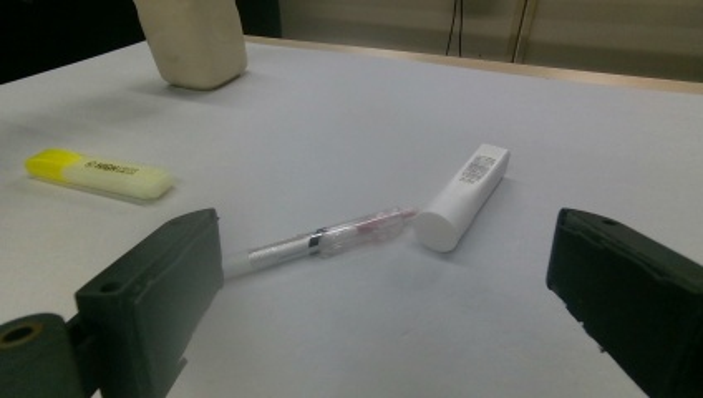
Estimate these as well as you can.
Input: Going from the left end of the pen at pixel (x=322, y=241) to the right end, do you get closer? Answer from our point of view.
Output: No.
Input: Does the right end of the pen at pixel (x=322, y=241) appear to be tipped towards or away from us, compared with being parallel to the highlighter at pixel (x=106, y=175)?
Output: Away.
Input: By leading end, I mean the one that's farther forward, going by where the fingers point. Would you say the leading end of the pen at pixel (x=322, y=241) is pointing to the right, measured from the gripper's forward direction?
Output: Yes.
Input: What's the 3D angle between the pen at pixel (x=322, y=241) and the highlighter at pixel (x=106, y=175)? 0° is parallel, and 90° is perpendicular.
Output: 38°.
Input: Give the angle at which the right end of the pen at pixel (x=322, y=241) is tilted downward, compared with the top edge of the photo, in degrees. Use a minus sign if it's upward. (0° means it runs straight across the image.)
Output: -14
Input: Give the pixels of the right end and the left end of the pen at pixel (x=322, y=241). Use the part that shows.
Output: (x=417, y=217) and (x=222, y=267)
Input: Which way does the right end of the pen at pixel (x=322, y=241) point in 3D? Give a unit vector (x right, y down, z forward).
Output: (0.94, -0.22, 0.27)
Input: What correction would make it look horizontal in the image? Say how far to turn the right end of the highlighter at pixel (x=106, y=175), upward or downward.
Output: Turn it 11° up.
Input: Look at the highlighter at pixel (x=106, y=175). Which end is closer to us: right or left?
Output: Right.
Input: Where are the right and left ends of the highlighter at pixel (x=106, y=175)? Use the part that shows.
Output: (x=171, y=188) and (x=26, y=159)
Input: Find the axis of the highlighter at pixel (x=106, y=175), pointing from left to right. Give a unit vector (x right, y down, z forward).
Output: (0.95, 0.17, -0.26)
